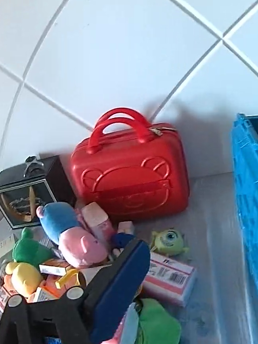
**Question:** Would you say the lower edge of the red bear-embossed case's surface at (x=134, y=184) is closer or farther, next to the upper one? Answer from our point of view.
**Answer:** Farther.

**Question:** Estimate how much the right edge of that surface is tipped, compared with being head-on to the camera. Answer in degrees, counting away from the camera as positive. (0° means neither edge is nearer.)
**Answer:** -4

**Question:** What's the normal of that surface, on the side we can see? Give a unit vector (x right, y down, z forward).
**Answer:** (-0.09, 0.51, -0.86)

